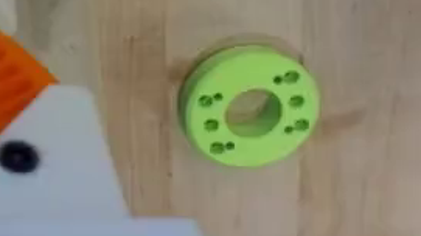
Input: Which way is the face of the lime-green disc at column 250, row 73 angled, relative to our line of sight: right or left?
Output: Right.
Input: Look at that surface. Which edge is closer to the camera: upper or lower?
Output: The upper edge.
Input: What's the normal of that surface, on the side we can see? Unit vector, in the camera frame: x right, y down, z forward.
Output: x=0.35, y=0.46, z=-0.82
